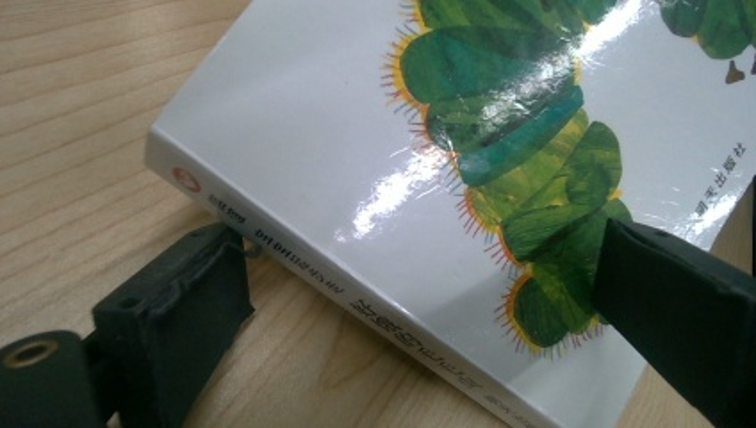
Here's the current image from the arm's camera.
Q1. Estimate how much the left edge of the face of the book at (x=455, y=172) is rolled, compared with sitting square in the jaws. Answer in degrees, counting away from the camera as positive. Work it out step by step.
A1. Normal (right, down, forward): x=0.28, y=-0.13, z=-0.95
Line between the fingertips: x=1.00, y=0.00, z=0.00
Result: -16

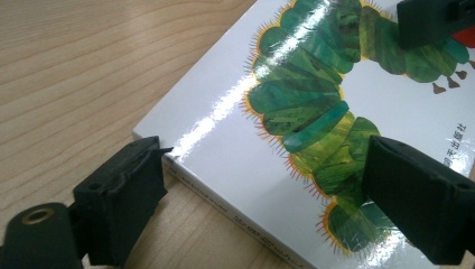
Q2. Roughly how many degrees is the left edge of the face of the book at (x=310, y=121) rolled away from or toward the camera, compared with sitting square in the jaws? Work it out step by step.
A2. Normal (right, down, forward): x=0.13, y=-0.33, z=-0.94
Line between the fingertips: x=1.00, y=0.00, z=0.00
Result: 8 deg toward

